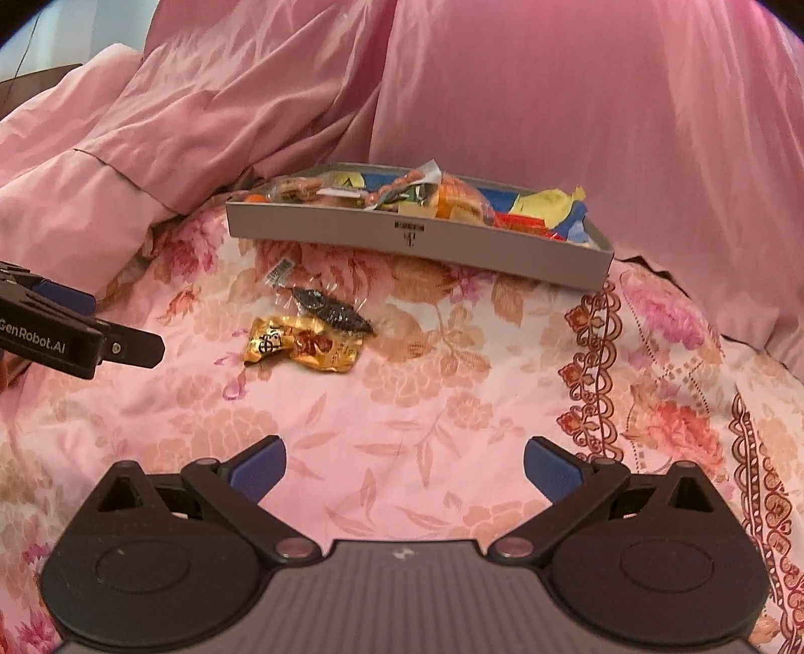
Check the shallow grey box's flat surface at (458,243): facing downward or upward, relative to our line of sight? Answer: Down.
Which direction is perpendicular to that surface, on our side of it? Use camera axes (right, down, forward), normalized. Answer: x=-0.24, y=0.59, z=-0.77
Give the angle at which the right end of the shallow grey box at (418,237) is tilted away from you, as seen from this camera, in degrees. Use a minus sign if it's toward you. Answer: -13
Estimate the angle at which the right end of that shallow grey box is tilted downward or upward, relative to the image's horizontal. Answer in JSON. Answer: {"direction": "down", "degrees": 9}
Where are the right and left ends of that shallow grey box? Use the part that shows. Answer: (609,277) and (224,219)
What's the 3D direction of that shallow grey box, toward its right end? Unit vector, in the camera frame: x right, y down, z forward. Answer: x=0.97, y=0.19, z=-0.17
